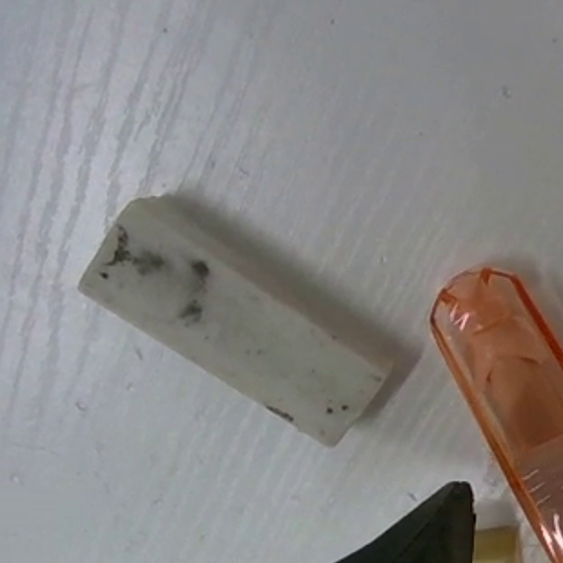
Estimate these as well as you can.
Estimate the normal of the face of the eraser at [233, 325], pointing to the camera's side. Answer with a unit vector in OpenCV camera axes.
[-0.22, 0.20, -0.96]
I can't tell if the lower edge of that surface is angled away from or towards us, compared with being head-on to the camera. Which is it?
Away.
